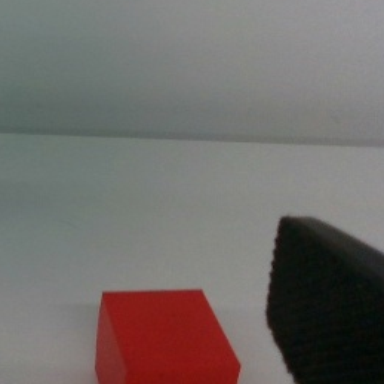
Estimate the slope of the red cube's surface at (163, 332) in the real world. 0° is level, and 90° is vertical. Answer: 5°
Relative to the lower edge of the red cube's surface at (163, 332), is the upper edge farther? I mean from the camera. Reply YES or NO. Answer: YES
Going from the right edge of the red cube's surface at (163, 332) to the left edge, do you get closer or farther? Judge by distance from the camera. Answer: closer
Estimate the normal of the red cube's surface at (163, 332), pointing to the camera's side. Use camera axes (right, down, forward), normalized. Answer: [0.15, -0.83, -0.54]
